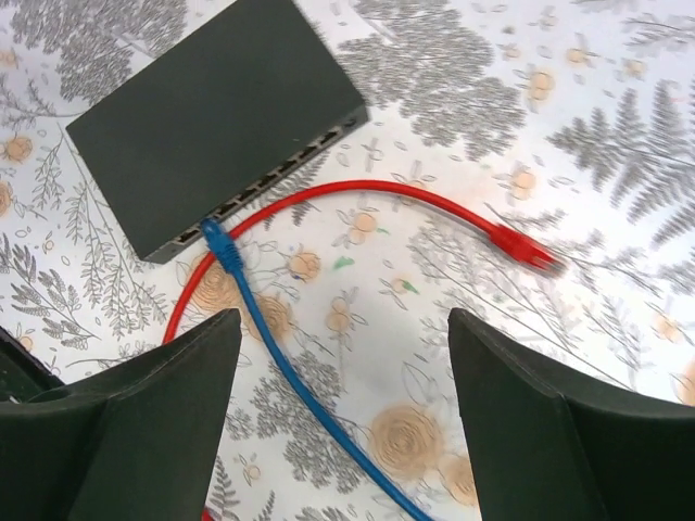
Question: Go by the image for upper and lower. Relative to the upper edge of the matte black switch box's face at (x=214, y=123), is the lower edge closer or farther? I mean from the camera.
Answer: Closer.

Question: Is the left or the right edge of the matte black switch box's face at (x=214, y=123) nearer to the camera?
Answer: Right.

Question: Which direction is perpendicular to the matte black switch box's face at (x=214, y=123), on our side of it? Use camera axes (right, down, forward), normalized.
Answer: [-0.13, -0.09, -0.99]

